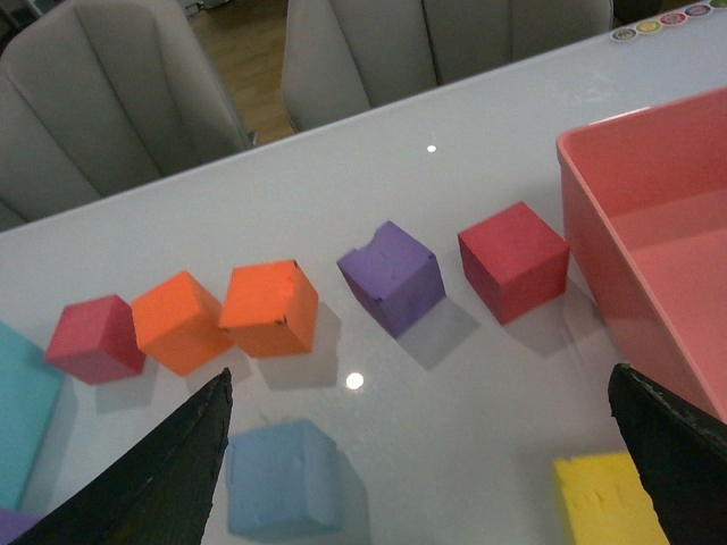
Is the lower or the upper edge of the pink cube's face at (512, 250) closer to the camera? The lower edge.
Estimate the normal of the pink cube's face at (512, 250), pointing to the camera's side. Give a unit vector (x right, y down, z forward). [-0.28, -0.57, -0.77]
